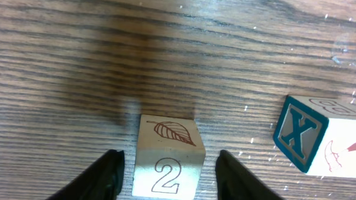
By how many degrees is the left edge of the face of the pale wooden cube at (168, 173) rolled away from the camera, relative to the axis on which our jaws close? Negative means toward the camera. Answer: -2
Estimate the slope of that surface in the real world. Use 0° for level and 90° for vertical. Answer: 2°
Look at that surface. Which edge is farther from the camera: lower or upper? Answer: lower
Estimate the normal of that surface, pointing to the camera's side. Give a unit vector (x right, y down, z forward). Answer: [0.11, 0.34, -0.93]
